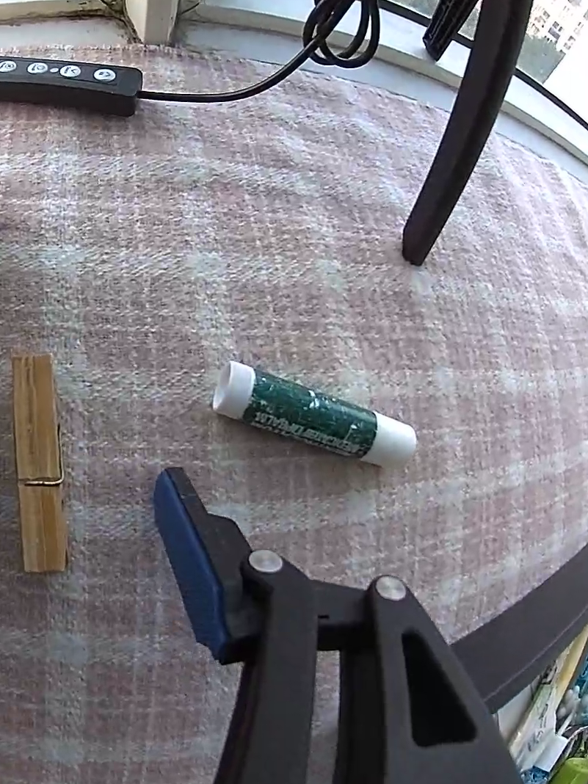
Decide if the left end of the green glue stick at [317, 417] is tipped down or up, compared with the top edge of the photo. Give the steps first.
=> Ends: left [218, 382]; right [413, 454]
Result: up
